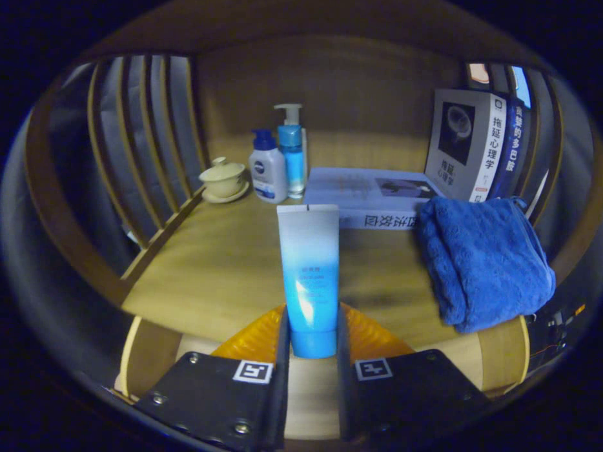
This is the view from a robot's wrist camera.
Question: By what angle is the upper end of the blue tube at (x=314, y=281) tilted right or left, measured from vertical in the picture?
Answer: 0 degrees

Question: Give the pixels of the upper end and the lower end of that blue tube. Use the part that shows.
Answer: (x=314, y=204) and (x=313, y=358)

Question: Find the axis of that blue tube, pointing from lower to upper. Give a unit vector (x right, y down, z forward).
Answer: (0.01, -1.00, 0.05)

